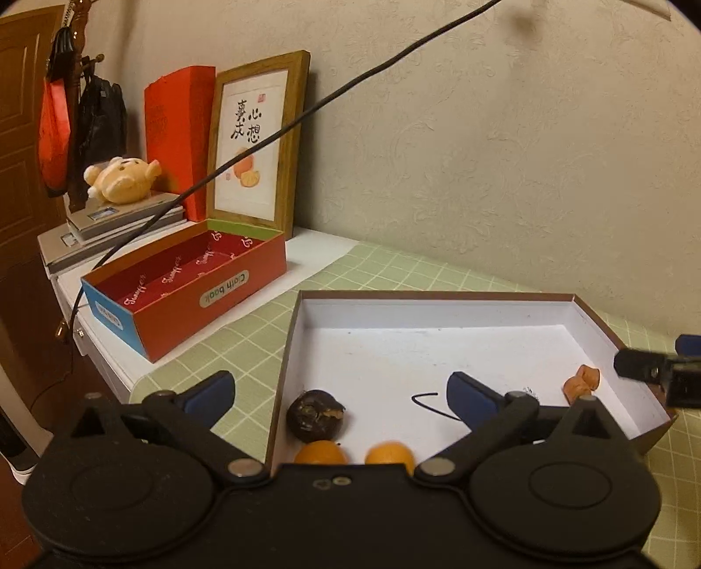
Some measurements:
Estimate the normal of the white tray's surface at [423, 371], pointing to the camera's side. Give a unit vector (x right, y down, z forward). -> [0.02, -0.87, -0.48]
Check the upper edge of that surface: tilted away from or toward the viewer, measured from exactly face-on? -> away
